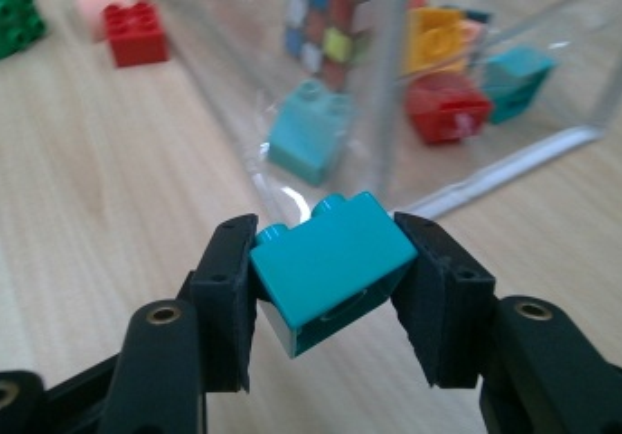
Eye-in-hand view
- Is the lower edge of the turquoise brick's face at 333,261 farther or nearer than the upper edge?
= Nearer.
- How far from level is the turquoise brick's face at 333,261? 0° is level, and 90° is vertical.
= 8 deg.
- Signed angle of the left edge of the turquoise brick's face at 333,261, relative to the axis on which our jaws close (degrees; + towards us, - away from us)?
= 0
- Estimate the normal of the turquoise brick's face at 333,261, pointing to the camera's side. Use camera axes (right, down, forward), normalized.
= (0.04, -0.47, -0.88)
